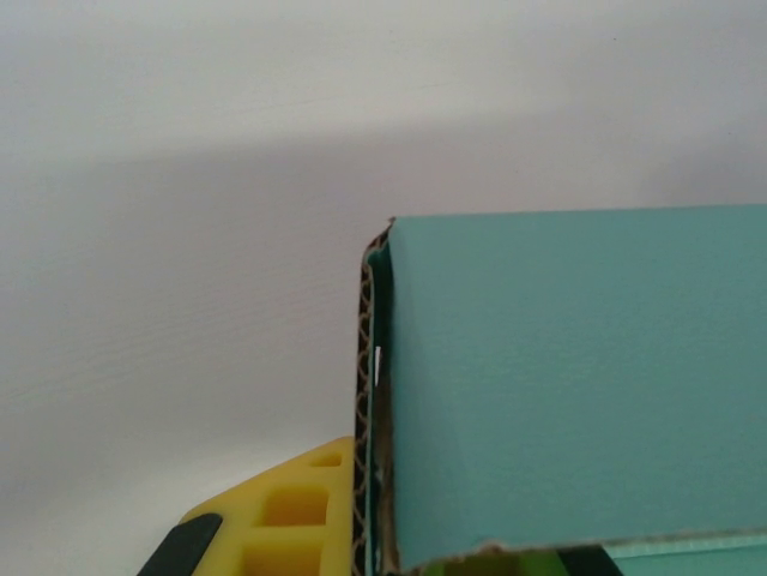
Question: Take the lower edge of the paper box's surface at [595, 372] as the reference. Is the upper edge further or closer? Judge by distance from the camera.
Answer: further

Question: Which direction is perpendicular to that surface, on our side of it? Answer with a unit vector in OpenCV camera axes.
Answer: x=0.03, y=-0.58, z=-0.82

